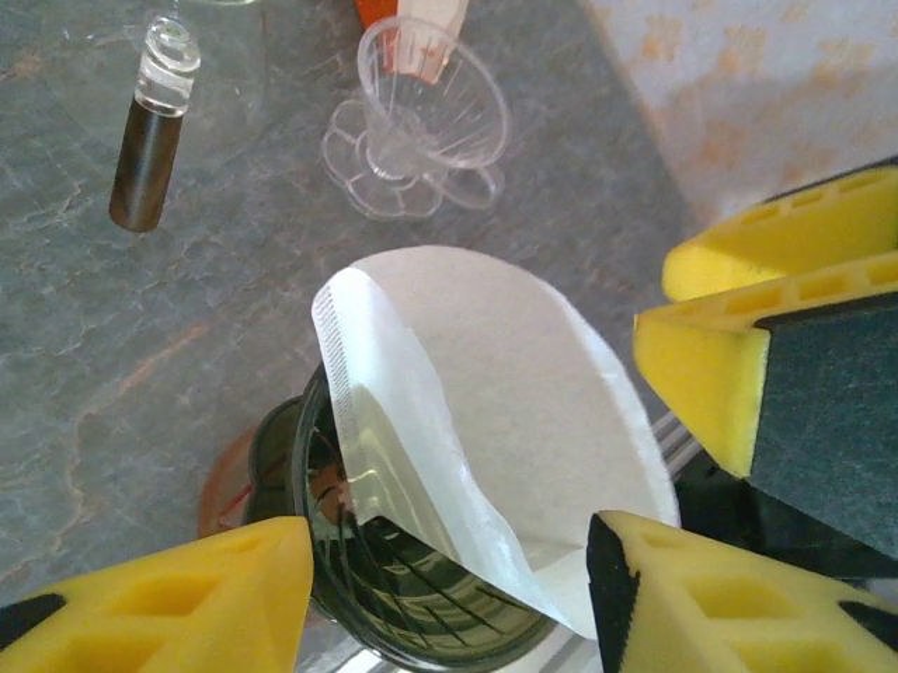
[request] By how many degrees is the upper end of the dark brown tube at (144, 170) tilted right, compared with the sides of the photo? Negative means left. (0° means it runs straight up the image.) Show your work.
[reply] Ends: upper (155, 107); lower (133, 232)
Result: 10
